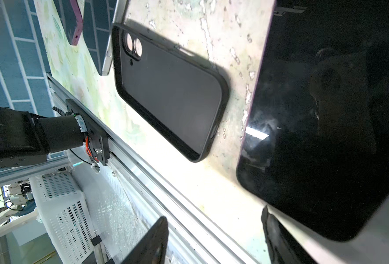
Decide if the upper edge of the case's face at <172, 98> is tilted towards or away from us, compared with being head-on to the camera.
Towards.
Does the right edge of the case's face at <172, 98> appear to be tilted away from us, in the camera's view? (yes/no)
No.
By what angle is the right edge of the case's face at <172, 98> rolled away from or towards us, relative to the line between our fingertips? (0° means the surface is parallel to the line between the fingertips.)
38° towards.
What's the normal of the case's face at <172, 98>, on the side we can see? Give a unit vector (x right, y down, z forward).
x=-0.71, y=0.27, z=-0.65
